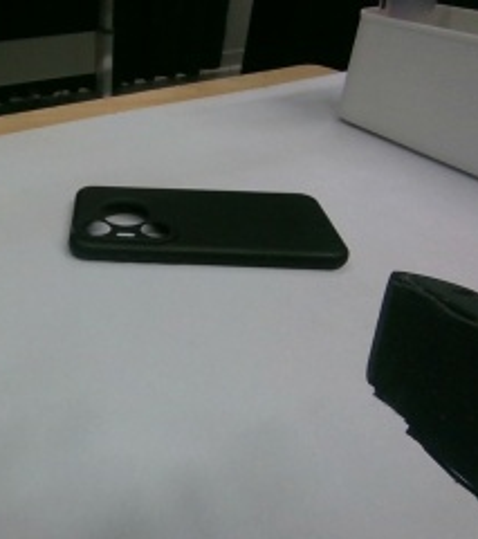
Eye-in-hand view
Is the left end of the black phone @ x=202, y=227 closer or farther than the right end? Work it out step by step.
Ends: left x=70, y=224; right x=349, y=230
Axis, right to left (right, down, forward): x=-0.96, y=-0.02, z=-0.29
Result: Closer.

